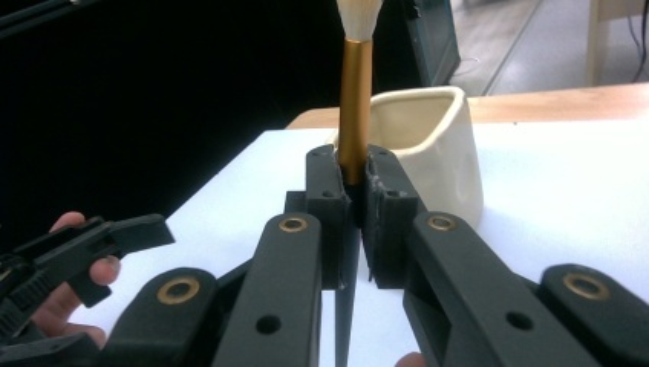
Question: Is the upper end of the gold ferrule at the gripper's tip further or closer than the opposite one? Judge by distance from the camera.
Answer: Closer

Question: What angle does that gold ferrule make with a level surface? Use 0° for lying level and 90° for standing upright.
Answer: 62 deg

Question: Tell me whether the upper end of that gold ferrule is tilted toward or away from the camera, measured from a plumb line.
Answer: Away

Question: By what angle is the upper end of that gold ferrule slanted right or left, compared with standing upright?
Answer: Right by 25 deg

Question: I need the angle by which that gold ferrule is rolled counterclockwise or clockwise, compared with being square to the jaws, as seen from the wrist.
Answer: Clockwise by 1 deg

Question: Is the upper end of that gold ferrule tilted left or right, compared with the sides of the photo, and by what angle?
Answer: Right by 3 deg

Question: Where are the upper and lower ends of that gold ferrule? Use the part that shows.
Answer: (358, 40) and (351, 184)

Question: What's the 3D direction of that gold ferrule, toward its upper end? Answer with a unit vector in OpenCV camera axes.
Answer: x=0.02, y=-0.94, z=-0.33

